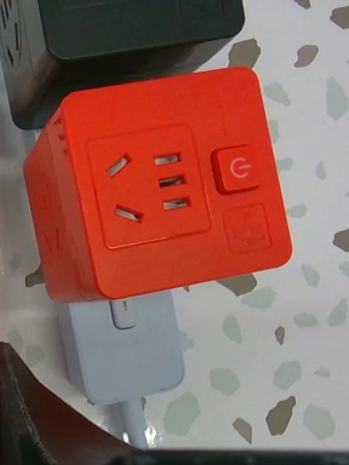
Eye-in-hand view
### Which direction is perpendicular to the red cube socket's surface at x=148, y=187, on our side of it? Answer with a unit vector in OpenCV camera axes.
[0.43, -0.13, -0.89]

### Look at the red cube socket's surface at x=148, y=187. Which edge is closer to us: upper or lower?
the lower edge

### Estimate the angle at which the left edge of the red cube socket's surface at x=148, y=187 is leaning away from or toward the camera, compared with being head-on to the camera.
toward the camera by 23 degrees

